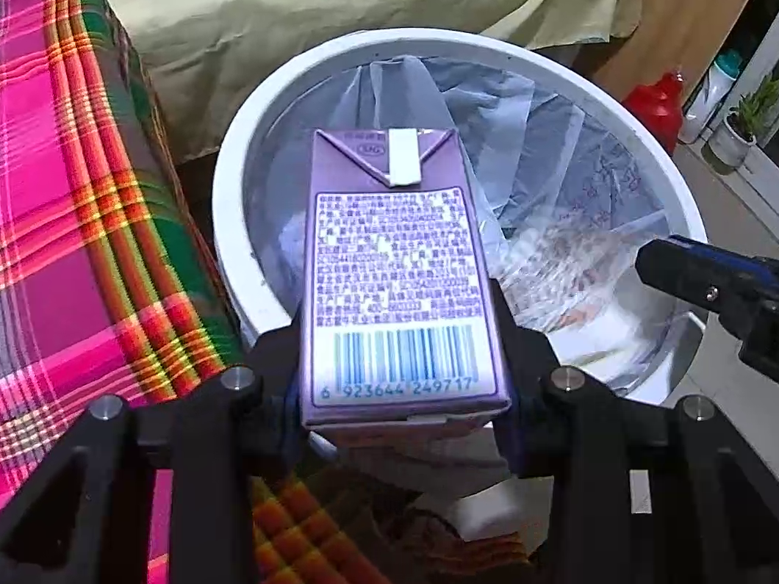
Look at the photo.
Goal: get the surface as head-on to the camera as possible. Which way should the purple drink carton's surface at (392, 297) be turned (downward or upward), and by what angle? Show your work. Normal (right, down, forward): [0.00, -0.37, -0.93]
Result: turn it down by 21 deg
